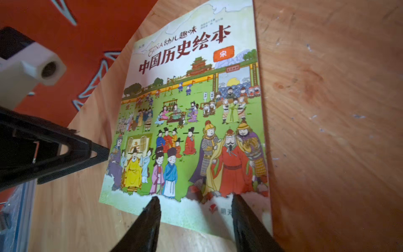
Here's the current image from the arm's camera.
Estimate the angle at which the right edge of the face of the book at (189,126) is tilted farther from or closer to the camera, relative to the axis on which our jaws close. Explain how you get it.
Normal (right, down, forward): (-0.46, -0.28, -0.84)
Line between the fingertips: (1.00, 0.00, 0.04)
Result: Closer by 30°.
